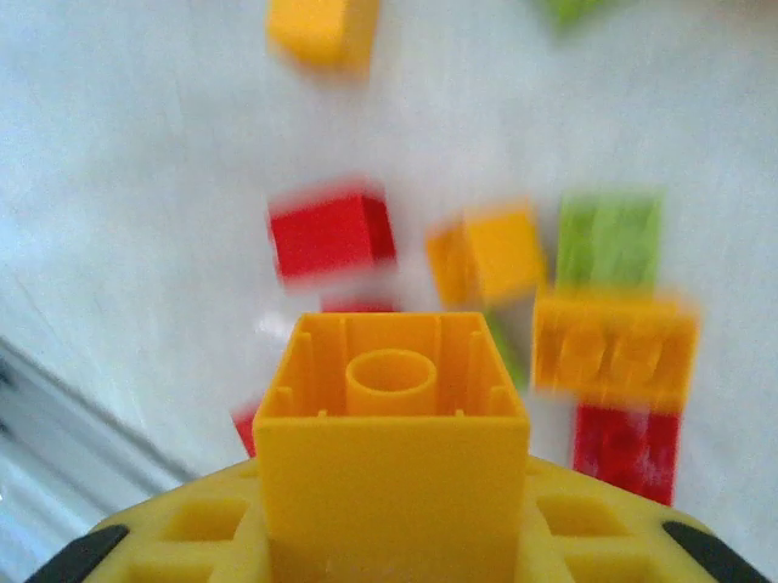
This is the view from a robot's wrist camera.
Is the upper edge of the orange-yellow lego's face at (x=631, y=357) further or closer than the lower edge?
closer

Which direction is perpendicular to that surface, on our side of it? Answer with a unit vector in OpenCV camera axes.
[-0.37, 0.40, -0.84]

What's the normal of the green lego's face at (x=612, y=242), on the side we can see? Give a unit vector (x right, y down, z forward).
[-0.29, 0.11, -0.95]

